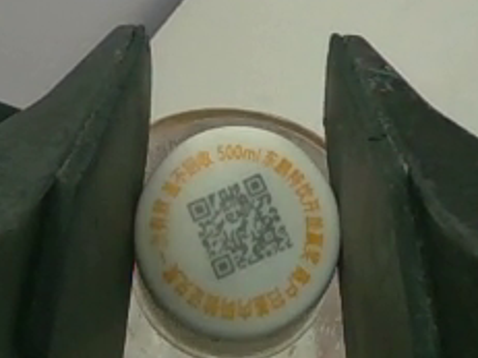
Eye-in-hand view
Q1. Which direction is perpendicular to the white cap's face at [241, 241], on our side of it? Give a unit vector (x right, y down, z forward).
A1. x=0.00, y=-0.10, z=-0.99

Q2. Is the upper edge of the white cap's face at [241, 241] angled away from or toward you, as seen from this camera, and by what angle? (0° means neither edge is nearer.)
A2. away by 2°

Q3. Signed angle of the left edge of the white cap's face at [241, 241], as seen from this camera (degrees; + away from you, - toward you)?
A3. 0

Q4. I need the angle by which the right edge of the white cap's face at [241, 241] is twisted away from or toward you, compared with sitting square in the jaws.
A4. away by 1°

